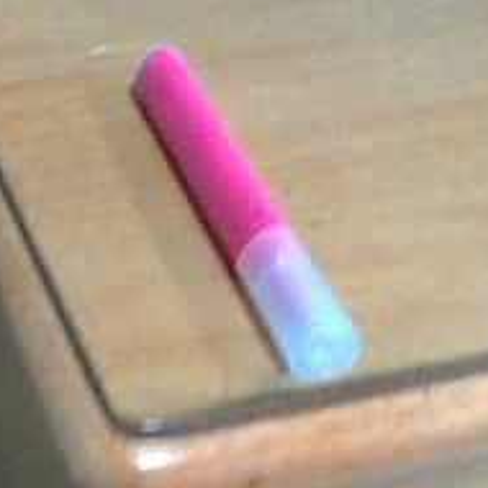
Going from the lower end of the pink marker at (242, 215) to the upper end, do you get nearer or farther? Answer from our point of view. Farther
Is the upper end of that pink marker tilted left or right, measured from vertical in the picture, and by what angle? Left by 31°
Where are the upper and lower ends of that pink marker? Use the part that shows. (145, 55) and (337, 374)
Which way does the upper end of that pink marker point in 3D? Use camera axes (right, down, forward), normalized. [-0.34, -0.58, 0.74]
